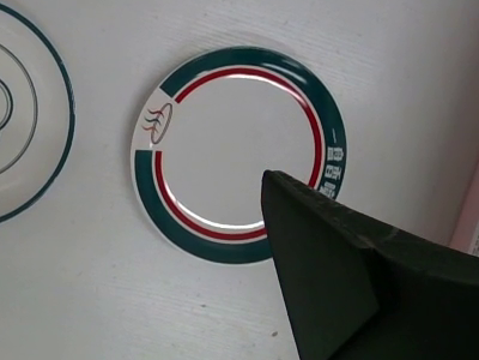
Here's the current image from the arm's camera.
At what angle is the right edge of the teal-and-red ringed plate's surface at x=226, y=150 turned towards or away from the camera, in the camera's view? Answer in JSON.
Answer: {"direction": "away", "degrees": 15}
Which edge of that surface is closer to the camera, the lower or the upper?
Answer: The upper edge.
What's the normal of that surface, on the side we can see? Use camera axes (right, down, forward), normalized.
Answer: x=0.28, y=0.22, z=-0.93
